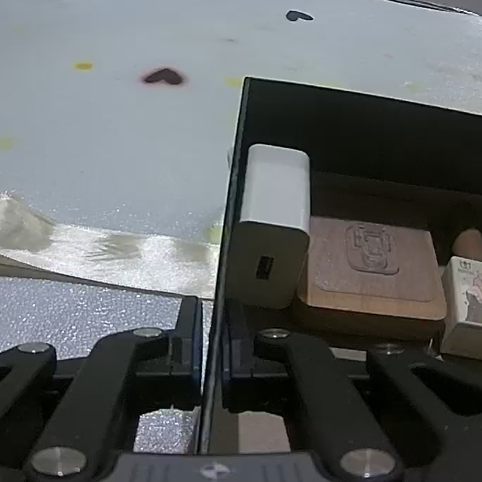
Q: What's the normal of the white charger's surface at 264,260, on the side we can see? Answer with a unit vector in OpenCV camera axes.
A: (-0.03, 0.60, -0.80)
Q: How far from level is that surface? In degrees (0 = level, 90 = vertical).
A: 83 degrees.
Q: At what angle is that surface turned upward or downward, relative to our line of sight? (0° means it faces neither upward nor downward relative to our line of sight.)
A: 39 degrees down.
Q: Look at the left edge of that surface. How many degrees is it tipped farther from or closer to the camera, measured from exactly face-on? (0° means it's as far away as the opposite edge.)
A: 0 degrees.
